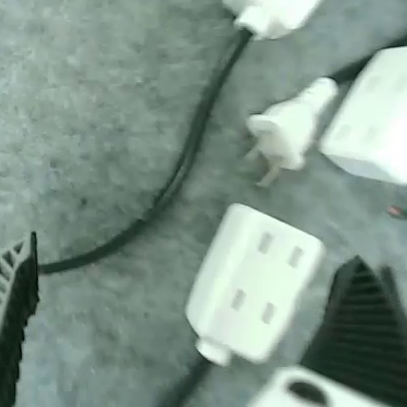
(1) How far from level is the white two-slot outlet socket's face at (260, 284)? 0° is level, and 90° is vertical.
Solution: 9°
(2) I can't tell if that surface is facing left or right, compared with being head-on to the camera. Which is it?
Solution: right
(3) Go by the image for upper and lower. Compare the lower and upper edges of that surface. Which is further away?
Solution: the lower edge
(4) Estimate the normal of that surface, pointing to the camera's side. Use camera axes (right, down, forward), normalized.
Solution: [0.26, 0.14, -0.96]
